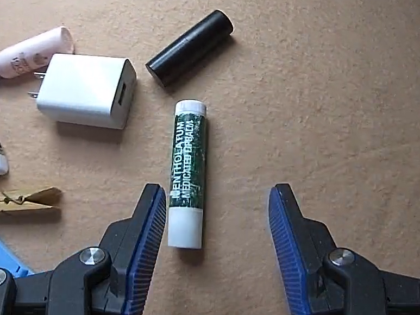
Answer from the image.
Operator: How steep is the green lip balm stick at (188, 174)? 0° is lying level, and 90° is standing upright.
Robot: 1°
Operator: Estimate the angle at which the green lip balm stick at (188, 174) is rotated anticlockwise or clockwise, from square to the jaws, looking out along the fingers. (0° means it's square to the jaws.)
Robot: clockwise by 2°
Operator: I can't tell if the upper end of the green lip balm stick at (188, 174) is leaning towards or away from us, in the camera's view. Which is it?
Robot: away
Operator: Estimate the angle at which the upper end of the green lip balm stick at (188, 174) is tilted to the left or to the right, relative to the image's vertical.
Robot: right by 3°
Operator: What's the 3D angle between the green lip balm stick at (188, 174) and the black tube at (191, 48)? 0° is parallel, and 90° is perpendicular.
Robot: 46°
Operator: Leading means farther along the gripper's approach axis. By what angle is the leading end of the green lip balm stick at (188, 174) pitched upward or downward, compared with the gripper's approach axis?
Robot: up by 53°
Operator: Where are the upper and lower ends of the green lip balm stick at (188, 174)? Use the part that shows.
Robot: (192, 100) and (185, 249)
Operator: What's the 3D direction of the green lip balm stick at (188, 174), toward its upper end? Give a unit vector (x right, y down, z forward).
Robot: [0.03, -0.97, 0.24]
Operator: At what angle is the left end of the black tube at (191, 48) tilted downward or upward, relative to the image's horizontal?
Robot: down by 38°
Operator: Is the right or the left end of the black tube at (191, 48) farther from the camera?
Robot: right
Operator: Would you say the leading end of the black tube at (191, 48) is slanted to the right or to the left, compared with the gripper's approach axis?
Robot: right
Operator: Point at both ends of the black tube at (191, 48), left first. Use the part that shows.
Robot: (154, 79) and (229, 19)
